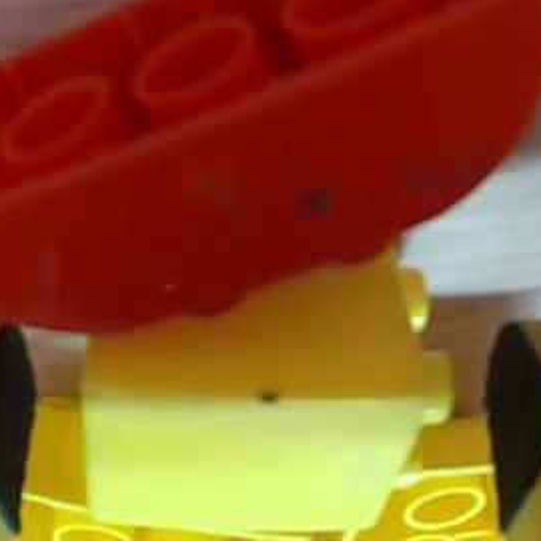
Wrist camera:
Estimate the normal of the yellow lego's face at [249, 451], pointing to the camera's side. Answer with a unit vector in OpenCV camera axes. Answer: x=0.06, y=0.66, z=-0.75
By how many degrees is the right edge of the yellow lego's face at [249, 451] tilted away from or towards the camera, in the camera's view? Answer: 4° away from the camera
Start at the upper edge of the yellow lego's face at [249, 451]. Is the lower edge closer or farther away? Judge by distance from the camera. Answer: farther away
